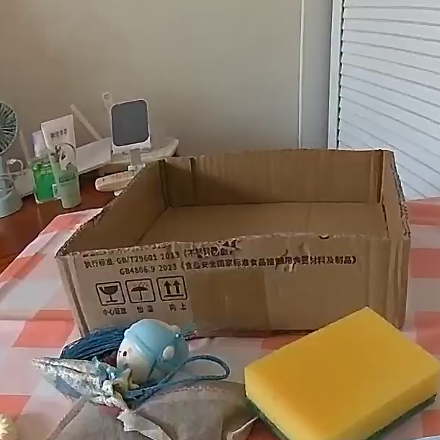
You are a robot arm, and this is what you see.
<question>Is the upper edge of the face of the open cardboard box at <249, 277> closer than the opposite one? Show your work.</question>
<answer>Normal (right, down, forward): x=-0.18, y=0.39, z=-0.90
Result: Yes</answer>
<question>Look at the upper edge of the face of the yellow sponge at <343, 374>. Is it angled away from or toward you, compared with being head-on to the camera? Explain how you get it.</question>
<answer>Normal (right, down, forward): x=-0.05, y=-0.87, z=-0.48
Result: Away</answer>
